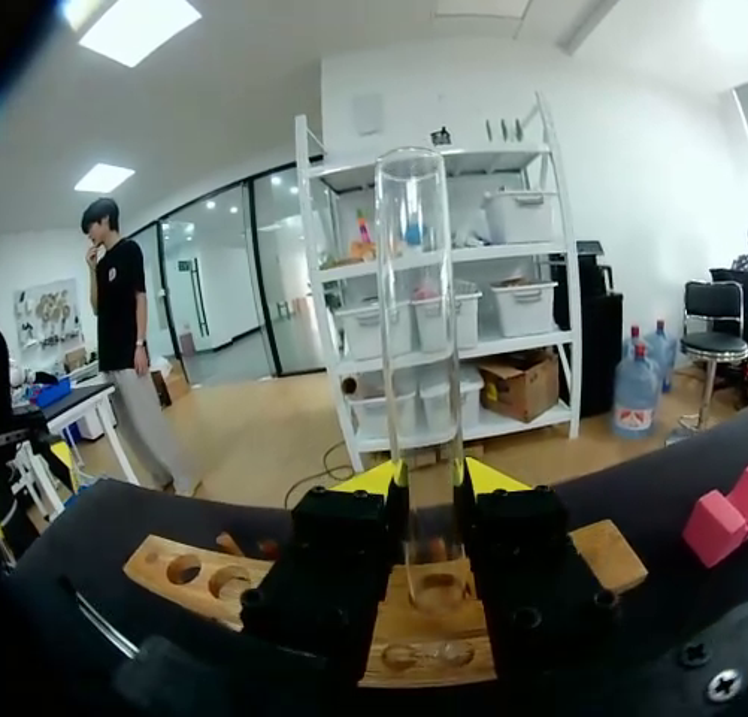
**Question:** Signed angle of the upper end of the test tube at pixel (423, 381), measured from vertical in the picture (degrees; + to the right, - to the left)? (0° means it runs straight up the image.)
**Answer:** -3

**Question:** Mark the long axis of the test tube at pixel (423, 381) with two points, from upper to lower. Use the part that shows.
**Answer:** (414, 148) and (440, 611)

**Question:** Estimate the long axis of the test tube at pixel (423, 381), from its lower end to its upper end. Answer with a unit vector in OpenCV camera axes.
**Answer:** (-0.04, -1.00, 0.04)

